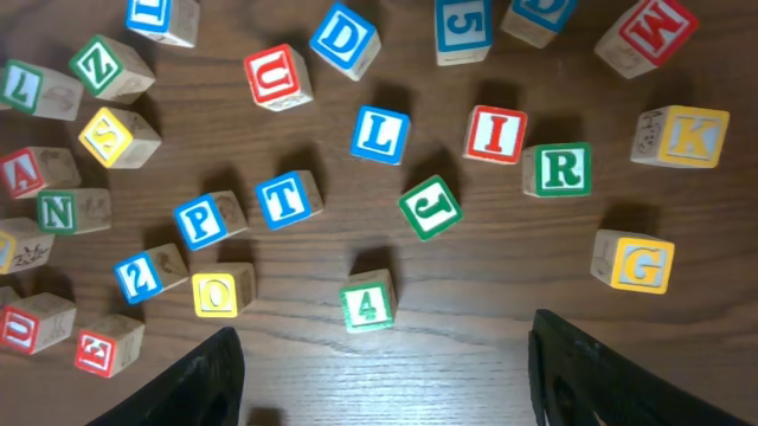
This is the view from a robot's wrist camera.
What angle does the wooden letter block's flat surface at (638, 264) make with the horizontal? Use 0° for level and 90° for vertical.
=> 0 deg
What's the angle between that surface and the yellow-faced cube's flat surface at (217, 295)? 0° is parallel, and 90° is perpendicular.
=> 1 deg
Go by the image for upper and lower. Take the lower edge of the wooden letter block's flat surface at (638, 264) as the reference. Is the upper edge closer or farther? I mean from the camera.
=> closer
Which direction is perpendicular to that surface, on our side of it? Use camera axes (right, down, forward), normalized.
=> x=-0.13, y=0.11, z=-0.99
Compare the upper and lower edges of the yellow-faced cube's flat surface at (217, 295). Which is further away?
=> the lower edge
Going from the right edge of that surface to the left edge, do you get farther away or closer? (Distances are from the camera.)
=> farther away
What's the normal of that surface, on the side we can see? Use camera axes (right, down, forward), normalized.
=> x=-0.12, y=0.13, z=-0.98
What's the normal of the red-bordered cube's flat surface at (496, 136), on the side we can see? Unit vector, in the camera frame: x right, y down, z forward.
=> x=-0.13, y=0.12, z=-0.99
